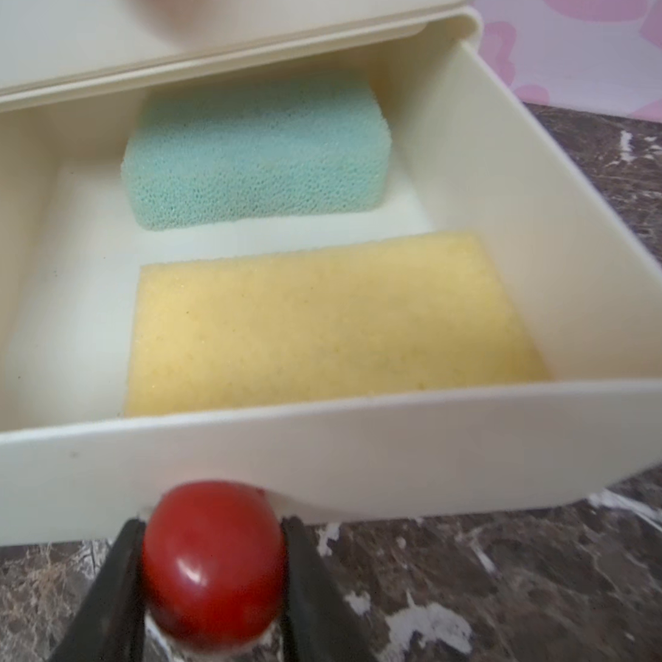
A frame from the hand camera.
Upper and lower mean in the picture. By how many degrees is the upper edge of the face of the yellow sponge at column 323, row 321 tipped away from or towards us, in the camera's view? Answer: 33 degrees away from us
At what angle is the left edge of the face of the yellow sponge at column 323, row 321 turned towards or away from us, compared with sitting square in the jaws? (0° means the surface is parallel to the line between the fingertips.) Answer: 7 degrees away from us
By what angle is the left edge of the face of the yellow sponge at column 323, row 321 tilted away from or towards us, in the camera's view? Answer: 7 degrees towards us
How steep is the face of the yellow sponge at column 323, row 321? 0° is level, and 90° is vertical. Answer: 7 degrees
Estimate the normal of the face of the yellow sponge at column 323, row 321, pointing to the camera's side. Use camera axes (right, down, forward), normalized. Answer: x=0.11, y=-0.52, z=-0.85
